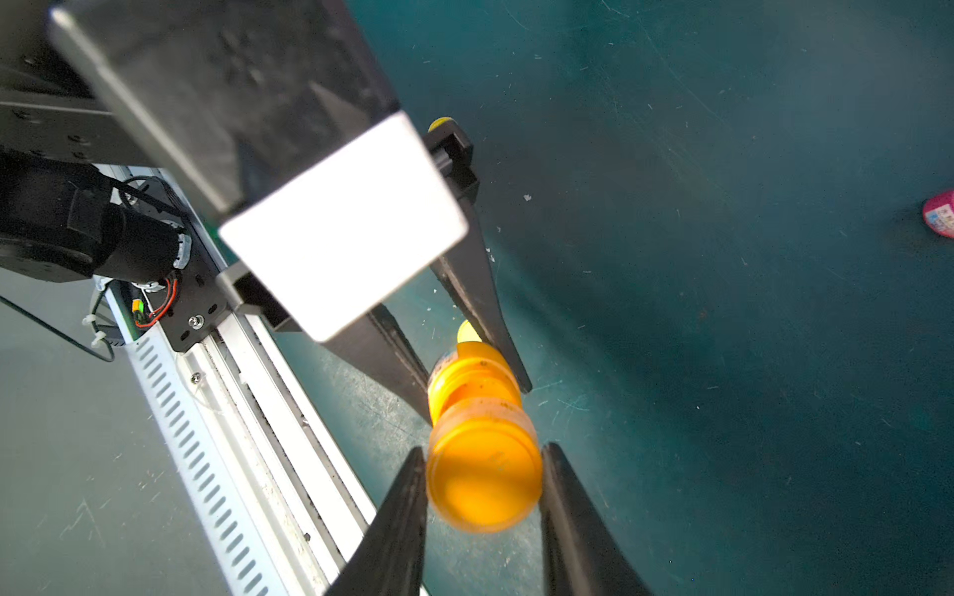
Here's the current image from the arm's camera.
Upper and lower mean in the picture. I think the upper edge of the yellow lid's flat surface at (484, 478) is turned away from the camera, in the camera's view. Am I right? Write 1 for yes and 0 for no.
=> 0
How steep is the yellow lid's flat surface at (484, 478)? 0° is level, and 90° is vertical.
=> 23 degrees
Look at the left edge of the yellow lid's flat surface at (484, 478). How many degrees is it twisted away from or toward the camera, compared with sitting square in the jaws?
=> 2 degrees toward
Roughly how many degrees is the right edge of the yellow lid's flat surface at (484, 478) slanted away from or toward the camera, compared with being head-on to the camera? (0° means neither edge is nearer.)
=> 3 degrees away
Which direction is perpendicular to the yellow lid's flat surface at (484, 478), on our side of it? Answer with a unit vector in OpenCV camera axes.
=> [0.02, 0.16, -0.99]
